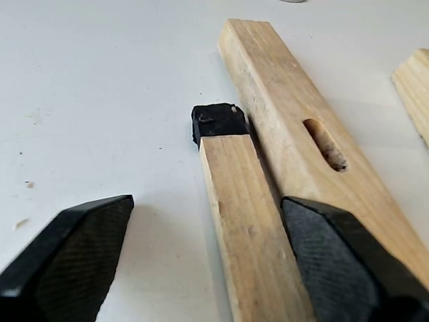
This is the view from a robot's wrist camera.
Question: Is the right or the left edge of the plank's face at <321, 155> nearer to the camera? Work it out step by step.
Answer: Normal (right, down, forward): x=0.15, y=-0.57, z=-0.81
Result: The left edge.

